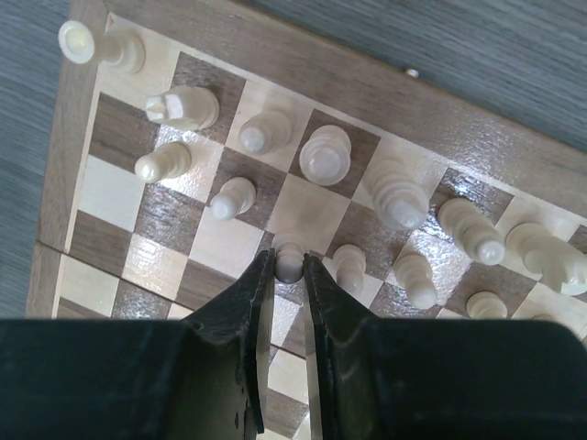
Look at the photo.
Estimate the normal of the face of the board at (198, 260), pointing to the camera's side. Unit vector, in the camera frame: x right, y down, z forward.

(-0.14, 0.31, -0.94)

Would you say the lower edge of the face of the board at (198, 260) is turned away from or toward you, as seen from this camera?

away

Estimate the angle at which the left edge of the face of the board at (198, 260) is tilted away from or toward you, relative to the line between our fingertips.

away by 8°

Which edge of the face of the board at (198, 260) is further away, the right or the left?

left

